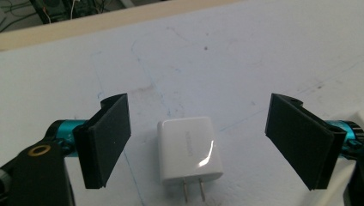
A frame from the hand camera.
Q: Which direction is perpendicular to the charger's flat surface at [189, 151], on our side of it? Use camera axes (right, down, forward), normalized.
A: (0.03, -0.61, -0.79)
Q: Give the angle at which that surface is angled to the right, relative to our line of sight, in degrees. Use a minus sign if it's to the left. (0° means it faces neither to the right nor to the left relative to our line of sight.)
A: 4
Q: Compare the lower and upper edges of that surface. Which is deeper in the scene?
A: The upper edge
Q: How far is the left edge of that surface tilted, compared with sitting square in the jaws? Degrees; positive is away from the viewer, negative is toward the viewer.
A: -2
